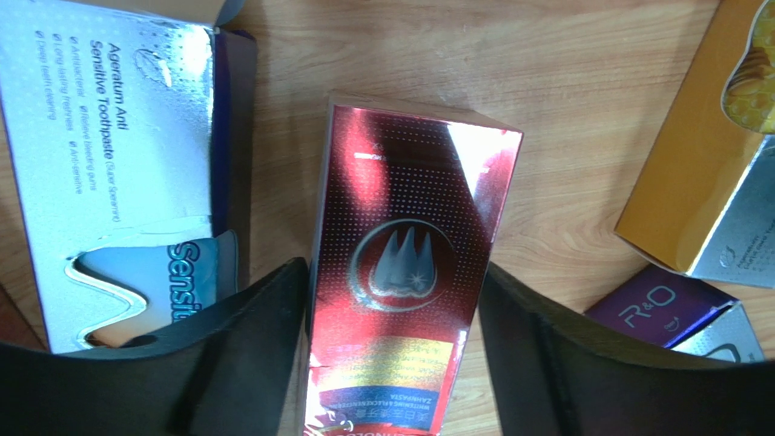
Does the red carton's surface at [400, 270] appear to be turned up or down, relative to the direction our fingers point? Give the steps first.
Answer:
Normal (right, down, forward): [0.10, 0.34, -0.93]
Fingers: [0.02, -0.76, 0.65]
Result: up
